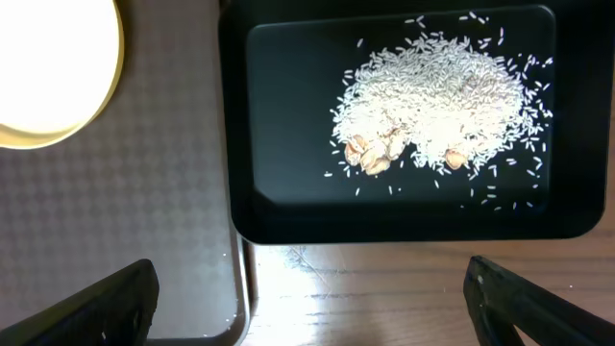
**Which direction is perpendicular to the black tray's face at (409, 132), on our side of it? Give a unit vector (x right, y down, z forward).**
[-0.07, 0.13, -0.99]

